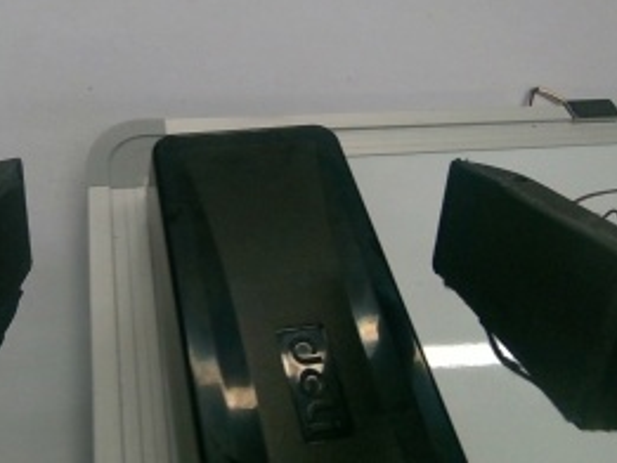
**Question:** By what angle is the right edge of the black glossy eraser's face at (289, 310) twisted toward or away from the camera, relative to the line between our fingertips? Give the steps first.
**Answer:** Normal (right, down, forward): (0.26, -0.48, -0.84)
Line between the fingertips: (0.97, -0.01, 0.24)
Result: Away by 3 degrees

